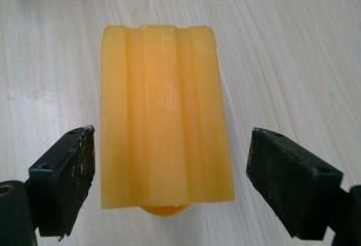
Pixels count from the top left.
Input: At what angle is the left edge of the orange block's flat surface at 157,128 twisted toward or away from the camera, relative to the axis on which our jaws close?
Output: toward the camera by 2°
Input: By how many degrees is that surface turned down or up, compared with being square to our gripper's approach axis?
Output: up by 32°
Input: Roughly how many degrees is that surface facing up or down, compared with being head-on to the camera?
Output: up by 13°
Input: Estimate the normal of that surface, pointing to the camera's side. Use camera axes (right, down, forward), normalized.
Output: x=0.17, y=-0.25, z=-0.95
